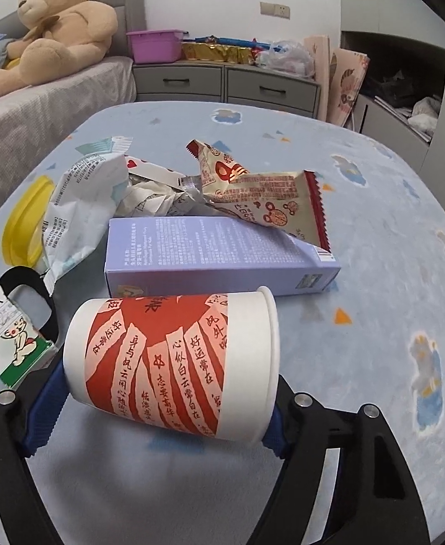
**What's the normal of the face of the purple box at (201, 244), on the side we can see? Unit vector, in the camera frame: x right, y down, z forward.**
[0.22, -0.60, -0.77]

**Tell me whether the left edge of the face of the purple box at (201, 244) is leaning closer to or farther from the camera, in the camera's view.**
Closer.

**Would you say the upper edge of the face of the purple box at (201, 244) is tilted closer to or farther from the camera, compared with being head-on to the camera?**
Farther.

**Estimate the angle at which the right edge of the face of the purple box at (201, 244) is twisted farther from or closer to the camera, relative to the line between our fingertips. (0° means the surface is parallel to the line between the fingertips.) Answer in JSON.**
{"direction": "none", "degrees": 0}

